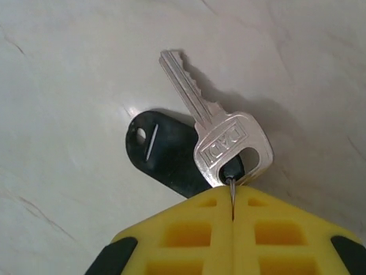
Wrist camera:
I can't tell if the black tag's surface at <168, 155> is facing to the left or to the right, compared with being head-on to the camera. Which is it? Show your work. Normal (right, down, forward): x=-0.42, y=0.15, z=-0.90
Result: To the left
